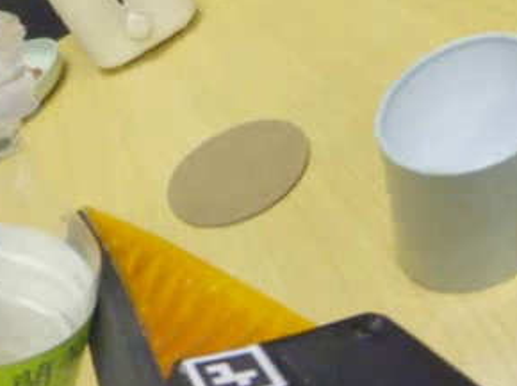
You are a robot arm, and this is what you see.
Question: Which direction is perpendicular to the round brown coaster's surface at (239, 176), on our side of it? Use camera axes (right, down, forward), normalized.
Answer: (-0.36, -0.66, -0.66)

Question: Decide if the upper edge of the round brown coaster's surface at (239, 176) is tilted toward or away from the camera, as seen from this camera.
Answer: Away.

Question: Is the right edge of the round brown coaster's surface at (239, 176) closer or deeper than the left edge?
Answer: Closer.

